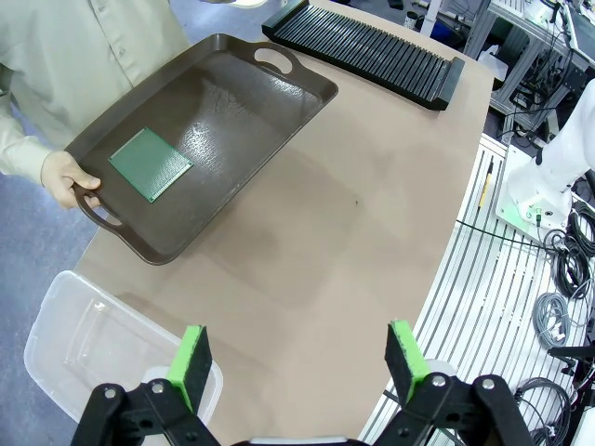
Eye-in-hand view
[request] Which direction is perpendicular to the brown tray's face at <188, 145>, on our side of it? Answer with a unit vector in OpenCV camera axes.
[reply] x=0.04, y=-0.40, z=-0.91
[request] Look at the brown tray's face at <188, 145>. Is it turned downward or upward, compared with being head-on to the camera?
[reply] up
